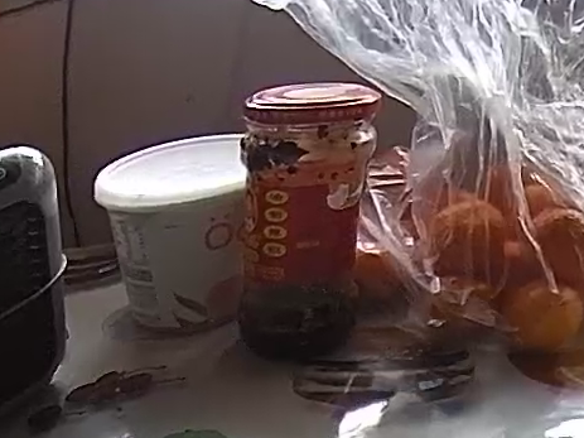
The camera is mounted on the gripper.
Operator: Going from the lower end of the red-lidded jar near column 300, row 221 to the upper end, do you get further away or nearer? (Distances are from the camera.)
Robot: Nearer.
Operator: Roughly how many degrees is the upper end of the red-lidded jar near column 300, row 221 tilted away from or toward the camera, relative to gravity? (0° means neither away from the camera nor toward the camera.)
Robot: 0 degrees.
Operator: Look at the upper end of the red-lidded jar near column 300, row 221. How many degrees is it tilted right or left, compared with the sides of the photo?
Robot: Right by 2 degrees.
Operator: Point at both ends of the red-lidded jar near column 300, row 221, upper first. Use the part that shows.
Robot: column 310, row 84 and column 300, row 359
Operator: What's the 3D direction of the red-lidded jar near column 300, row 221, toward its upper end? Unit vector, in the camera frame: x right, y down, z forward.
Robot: x=-0.03, y=-0.94, z=-0.34
